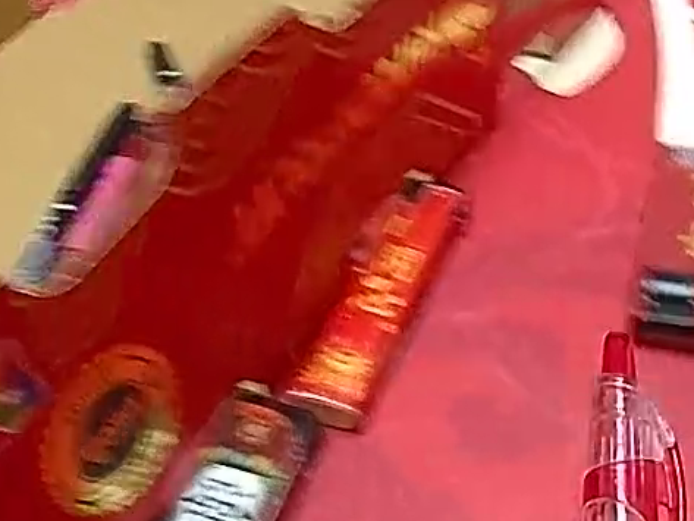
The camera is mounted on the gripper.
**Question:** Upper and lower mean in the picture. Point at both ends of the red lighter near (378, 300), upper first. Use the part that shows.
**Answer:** (444, 181) and (316, 421)

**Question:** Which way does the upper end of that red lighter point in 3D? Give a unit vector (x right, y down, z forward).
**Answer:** [0.41, -0.71, 0.57]

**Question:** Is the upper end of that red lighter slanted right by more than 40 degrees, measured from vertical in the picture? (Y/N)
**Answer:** N

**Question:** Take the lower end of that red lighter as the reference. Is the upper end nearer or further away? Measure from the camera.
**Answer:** Further away.

